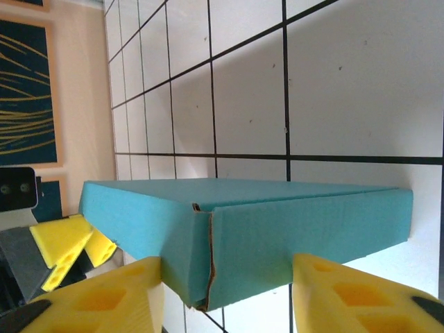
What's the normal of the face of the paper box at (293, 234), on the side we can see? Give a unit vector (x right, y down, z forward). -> [0.55, 0.04, -0.83]
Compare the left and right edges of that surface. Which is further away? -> Right.
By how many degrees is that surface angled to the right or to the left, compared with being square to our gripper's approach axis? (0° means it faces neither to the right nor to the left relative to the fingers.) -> 36 deg right.
